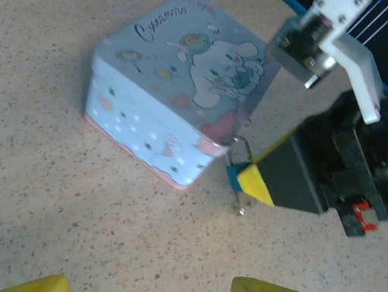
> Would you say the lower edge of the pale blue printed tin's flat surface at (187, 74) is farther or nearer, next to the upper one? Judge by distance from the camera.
nearer
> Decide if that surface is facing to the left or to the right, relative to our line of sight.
right
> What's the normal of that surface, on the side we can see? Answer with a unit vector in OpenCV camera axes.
x=0.41, y=-0.56, z=-0.72
